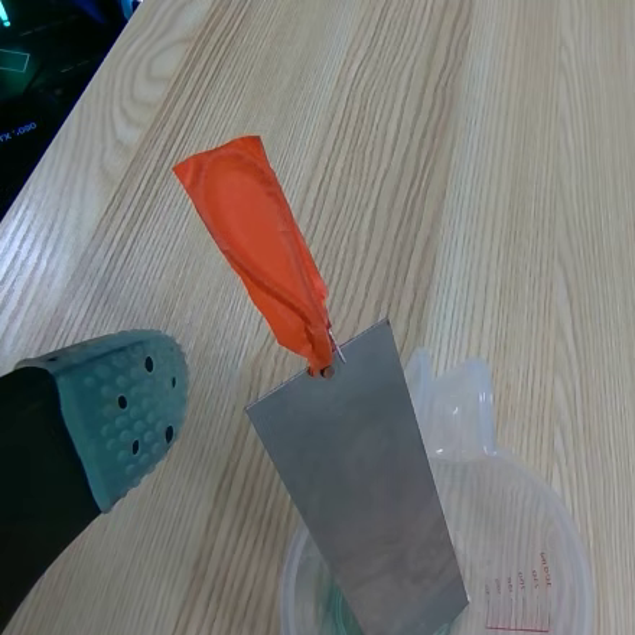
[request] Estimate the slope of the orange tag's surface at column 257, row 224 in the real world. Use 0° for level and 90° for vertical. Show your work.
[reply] Normal (right, down, forward): (0.41, 0.13, -0.90)
Up: (0.08, -0.47, -0.88)
Result: 40°.
